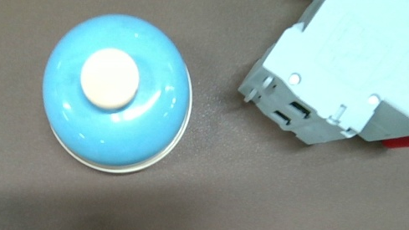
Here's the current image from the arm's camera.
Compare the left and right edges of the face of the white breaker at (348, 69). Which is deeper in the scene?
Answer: the right edge
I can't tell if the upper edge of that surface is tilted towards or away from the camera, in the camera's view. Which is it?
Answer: away from the camera
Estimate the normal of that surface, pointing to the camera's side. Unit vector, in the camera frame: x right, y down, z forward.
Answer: x=0.15, y=-0.18, z=-0.97
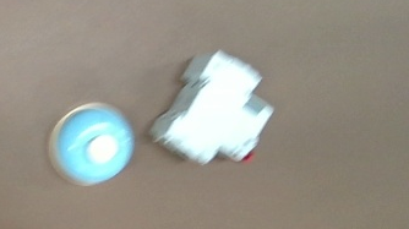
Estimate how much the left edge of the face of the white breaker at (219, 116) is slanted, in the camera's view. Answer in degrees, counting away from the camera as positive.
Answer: -28
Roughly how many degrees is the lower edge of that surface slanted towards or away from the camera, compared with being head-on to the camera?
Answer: away from the camera by 4°
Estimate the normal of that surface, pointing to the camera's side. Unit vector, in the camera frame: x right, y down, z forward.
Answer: x=0.45, y=0.05, z=-0.89
